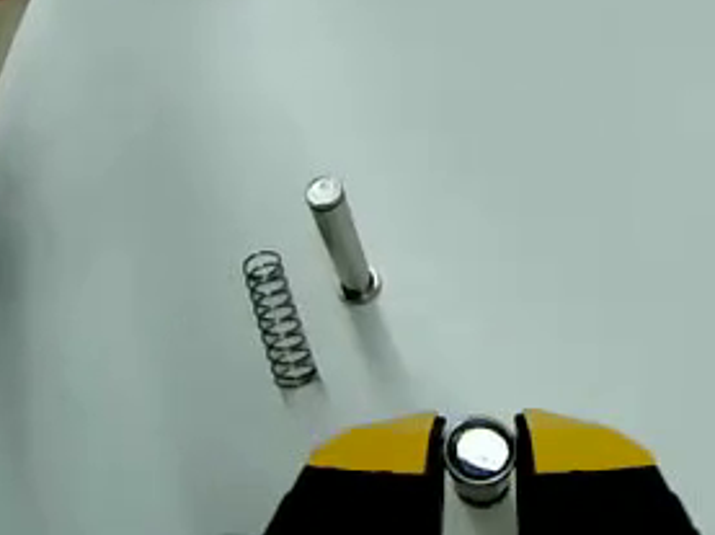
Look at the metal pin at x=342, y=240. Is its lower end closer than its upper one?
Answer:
no
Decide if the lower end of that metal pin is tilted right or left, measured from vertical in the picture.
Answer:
right
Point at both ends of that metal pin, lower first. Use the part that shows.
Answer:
x=367, y=302 and x=319, y=177
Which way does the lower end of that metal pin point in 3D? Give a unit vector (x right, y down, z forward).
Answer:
x=0.19, y=0.50, z=0.84
